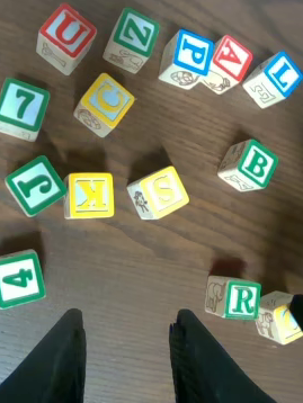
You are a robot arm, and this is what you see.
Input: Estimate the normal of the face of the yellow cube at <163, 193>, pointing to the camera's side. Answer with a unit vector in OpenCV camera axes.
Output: x=0.39, y=-0.01, z=-0.92
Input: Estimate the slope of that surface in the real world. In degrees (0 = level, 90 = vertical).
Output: 3 deg
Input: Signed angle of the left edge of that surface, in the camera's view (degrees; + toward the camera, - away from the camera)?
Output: 25
